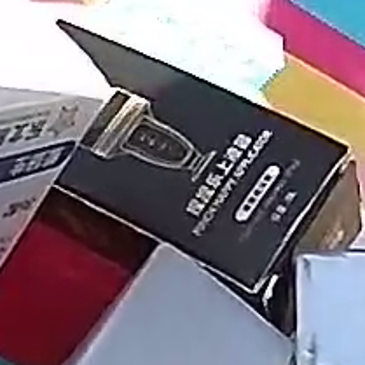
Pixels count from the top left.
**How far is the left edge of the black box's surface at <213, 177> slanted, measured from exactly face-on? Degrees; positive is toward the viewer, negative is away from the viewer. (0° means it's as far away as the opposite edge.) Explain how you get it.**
Normal (right, down, forward): x=0.05, y=-0.64, z=-0.77
Result: 6

